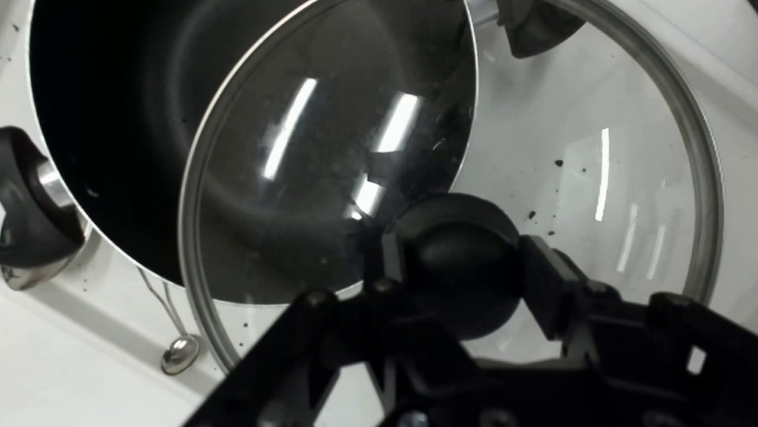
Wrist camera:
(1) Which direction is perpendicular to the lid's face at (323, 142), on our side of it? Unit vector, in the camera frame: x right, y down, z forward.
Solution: x=0.02, y=0.17, z=-0.98
